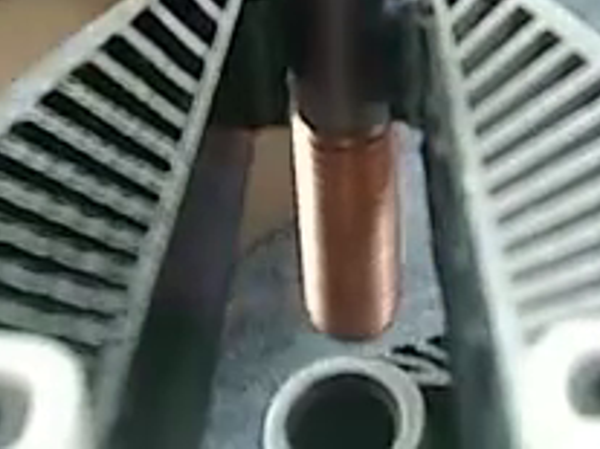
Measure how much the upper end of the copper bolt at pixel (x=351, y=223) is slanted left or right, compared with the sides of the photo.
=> 2° left
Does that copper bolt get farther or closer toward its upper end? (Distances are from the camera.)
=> closer
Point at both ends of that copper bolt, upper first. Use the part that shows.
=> (x=347, y=114) and (x=356, y=339)
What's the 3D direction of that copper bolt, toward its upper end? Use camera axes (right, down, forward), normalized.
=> [-0.05, -0.72, -0.69]
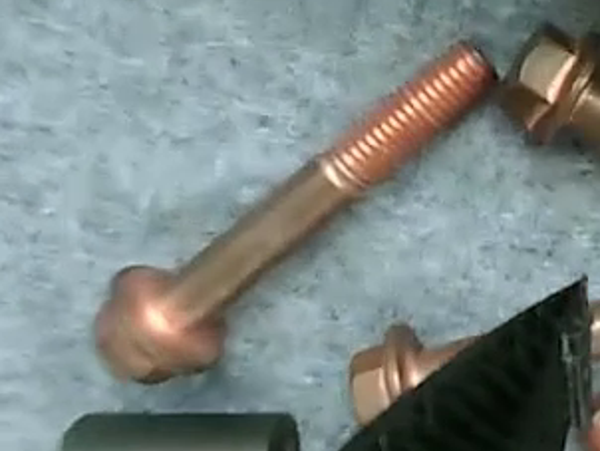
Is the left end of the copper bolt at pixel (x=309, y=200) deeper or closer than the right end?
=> deeper
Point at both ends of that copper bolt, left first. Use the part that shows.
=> (x=110, y=368) and (x=481, y=55)
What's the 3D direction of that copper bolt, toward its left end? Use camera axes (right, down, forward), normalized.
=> [-0.70, 0.63, 0.34]
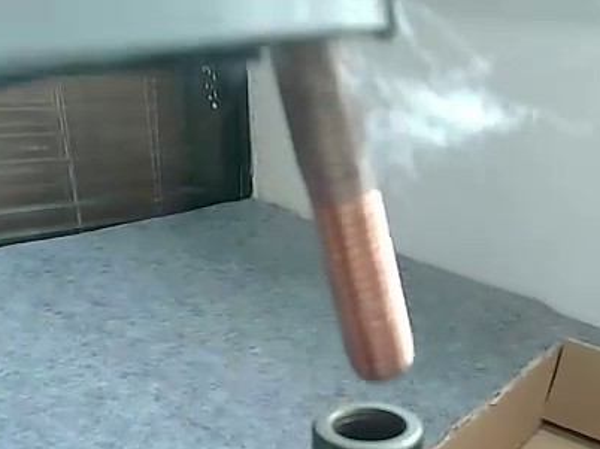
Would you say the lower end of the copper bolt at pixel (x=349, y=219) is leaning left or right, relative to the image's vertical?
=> right
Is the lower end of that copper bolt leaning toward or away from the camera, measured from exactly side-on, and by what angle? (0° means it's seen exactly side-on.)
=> 15° away from the camera
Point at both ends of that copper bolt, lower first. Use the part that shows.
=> (x=391, y=378) and (x=302, y=40)
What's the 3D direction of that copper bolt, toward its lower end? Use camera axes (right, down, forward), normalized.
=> [0.27, 0.93, 0.23]
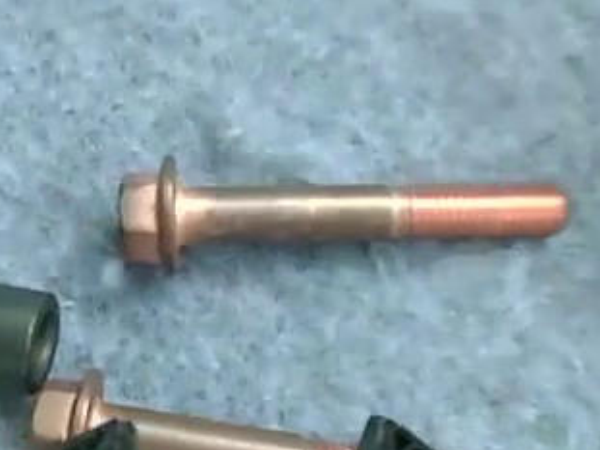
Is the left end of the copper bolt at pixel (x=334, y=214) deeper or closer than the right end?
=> closer
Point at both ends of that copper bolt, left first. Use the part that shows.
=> (x=119, y=218) and (x=568, y=210)
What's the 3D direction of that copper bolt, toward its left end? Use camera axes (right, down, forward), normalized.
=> [-0.99, 0.01, -0.13]
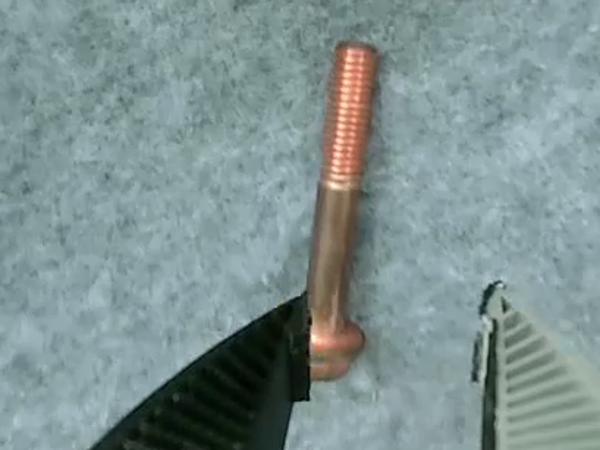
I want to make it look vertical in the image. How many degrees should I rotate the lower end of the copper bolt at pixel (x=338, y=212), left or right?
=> turn it 6° right
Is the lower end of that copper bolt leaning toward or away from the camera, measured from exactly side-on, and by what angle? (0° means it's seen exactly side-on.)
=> 16° away from the camera
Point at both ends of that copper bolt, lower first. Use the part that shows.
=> (x=322, y=381) and (x=355, y=43)
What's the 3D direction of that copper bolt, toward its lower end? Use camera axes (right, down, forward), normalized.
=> [-0.08, 0.96, 0.29]
